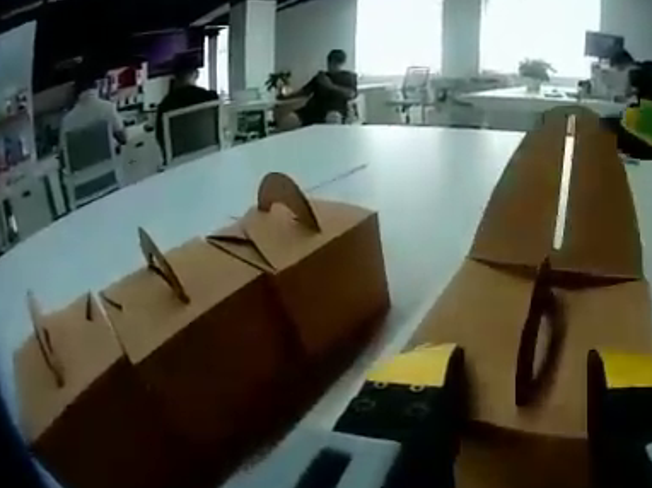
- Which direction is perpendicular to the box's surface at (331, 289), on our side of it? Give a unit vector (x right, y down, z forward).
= [0.69, 0.22, -0.69]
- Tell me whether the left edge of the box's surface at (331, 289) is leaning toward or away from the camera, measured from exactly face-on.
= Toward the camera
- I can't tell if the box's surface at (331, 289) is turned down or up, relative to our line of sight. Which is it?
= Down
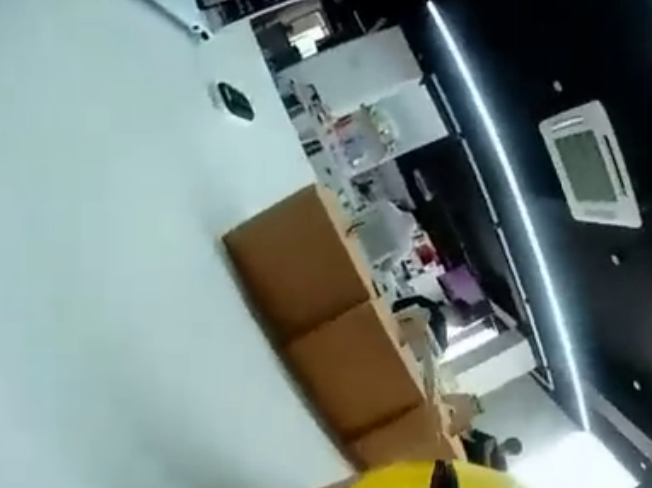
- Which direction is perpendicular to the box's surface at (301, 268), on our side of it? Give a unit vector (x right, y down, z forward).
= [-0.12, 0.12, -0.99]
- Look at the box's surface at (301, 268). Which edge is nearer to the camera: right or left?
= The right edge
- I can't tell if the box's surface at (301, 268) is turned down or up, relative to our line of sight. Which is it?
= Down
